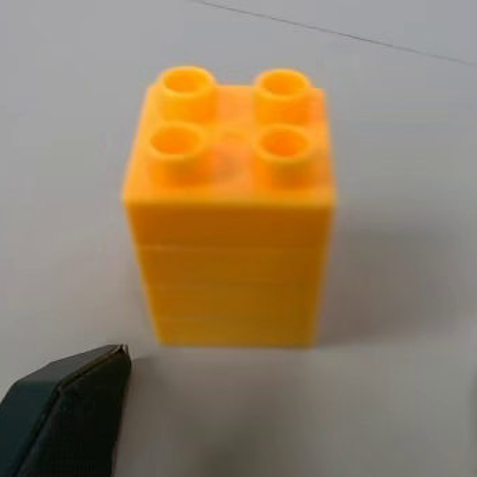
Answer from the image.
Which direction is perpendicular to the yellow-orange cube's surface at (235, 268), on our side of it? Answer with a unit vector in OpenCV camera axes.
(-0.06, 0.70, -0.72)
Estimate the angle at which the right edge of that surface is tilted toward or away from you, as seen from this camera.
toward me by 5°
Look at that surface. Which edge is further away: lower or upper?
the lower edge
